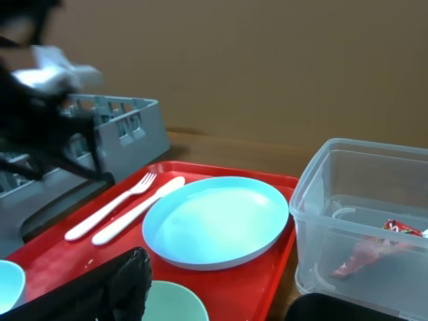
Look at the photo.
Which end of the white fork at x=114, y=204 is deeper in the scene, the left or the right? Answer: the right end
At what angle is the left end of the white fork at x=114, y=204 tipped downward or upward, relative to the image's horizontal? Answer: 36 degrees downward
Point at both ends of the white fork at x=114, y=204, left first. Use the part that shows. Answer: x=65, y=239 and x=156, y=174
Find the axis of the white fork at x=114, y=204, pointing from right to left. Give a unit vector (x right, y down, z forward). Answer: (-0.48, 0.43, -0.76)
